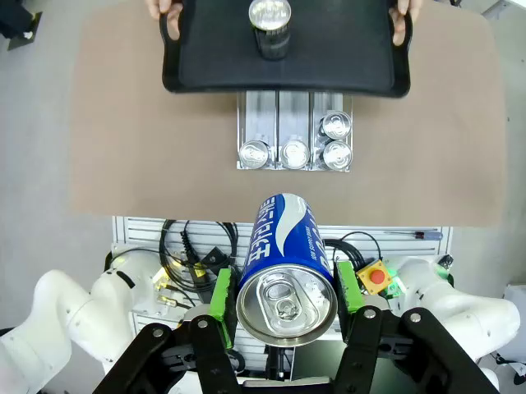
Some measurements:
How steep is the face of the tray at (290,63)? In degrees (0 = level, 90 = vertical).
2 degrees.
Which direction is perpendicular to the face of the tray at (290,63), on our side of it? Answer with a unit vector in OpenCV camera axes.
[-0.09, 0.13, -0.99]
